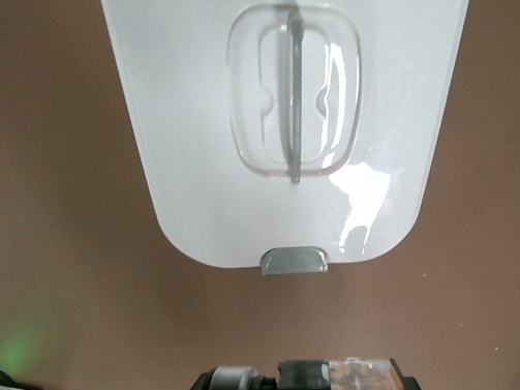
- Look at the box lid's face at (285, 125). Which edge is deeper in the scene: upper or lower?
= lower
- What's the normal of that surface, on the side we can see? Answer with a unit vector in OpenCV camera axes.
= (-0.01, 0.50, -0.87)
